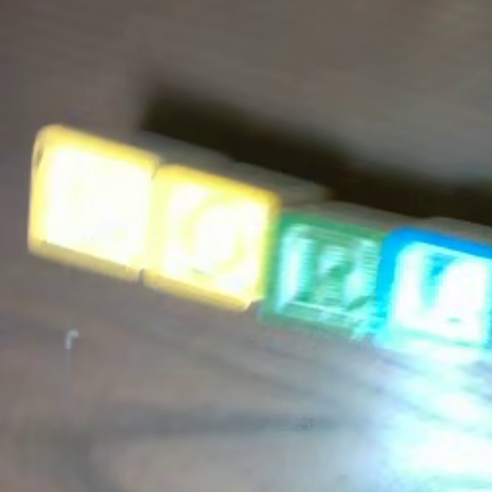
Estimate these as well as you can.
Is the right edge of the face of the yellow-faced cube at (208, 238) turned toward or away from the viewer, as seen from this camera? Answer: Toward.
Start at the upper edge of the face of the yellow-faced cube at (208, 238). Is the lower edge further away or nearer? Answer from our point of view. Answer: Further away.
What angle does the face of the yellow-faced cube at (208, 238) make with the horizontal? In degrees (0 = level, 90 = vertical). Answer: 2°.
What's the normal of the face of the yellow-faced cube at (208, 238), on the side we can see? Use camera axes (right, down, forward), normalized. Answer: [-0.50, 0.15, -0.85]
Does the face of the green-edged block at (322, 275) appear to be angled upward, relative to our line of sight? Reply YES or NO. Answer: NO
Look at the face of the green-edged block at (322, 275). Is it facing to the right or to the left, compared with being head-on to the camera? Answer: Left.
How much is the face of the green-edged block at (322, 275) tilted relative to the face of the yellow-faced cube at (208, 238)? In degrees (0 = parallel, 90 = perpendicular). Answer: 3°.
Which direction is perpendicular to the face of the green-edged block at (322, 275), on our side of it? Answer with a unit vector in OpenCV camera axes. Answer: [-0.53, 0.17, -0.83]
